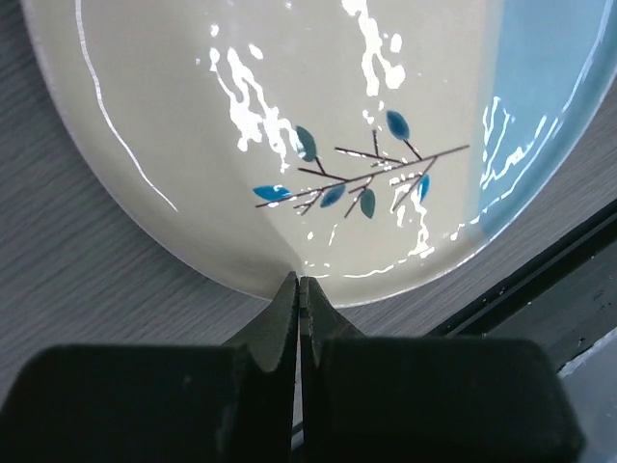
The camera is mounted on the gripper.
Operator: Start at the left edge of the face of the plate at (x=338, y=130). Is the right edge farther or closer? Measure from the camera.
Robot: Farther
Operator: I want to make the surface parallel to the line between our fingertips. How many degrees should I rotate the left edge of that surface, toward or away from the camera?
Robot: Turn it away from the camera by 20 degrees
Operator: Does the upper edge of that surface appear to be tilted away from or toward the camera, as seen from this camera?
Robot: Toward the camera
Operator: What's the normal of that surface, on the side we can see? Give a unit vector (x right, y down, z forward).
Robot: x=0.35, y=0.42, z=-0.84
